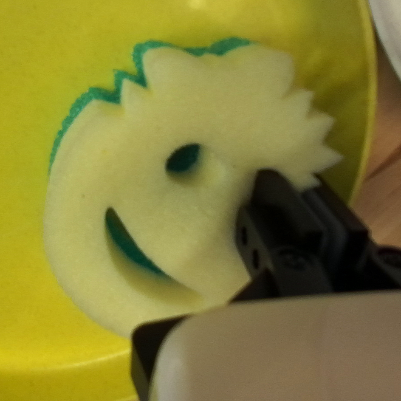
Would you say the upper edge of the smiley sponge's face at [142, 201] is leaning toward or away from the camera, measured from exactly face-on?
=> Toward
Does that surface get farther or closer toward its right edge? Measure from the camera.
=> Farther
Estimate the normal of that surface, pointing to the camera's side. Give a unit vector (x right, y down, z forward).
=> [0.25, 0.38, -0.89]
